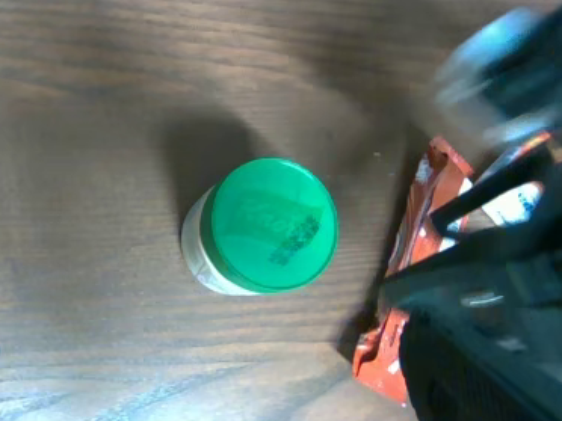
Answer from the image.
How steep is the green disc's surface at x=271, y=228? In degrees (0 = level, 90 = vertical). 2°
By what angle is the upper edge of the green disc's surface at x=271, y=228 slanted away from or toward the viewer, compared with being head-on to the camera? 8° away from the viewer
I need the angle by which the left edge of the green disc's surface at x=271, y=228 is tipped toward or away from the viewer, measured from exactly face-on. 19° toward the viewer
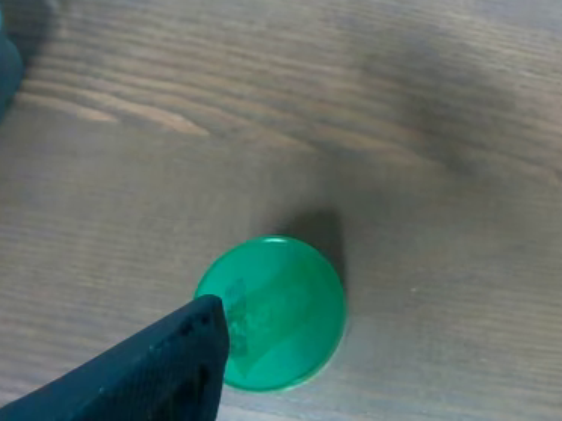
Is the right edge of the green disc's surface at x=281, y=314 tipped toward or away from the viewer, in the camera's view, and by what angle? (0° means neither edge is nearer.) 0°
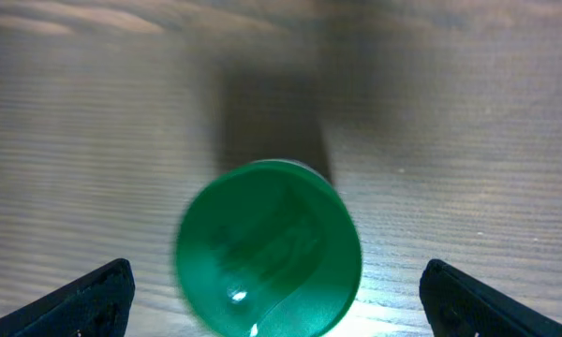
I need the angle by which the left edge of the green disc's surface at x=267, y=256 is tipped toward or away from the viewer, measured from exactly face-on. 4° away from the viewer
